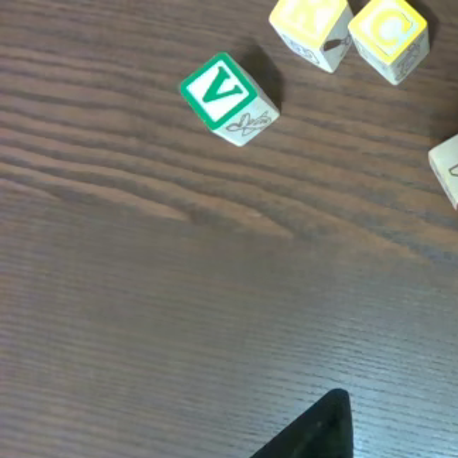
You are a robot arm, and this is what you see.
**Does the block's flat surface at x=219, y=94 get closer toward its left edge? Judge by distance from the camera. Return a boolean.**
false

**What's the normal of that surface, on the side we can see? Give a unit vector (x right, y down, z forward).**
(-0.42, -0.07, -0.91)

